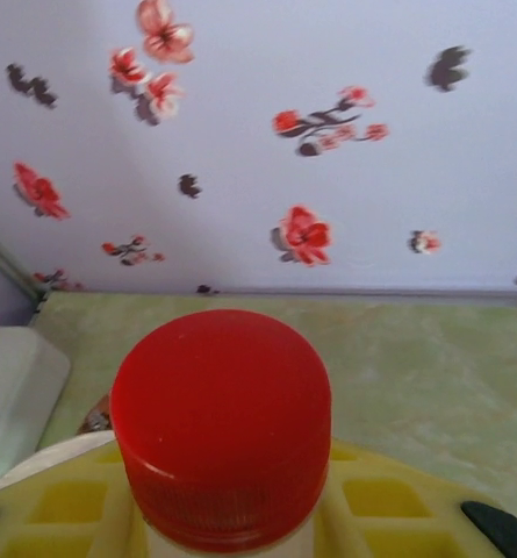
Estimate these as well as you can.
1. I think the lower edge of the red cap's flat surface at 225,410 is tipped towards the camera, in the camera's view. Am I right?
Yep
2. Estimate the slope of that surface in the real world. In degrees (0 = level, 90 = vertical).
19 deg
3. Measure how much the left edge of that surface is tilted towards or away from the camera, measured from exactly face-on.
4 deg away from the camera
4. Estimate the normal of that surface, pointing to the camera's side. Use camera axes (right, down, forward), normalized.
[-0.01, -0.78, -0.63]
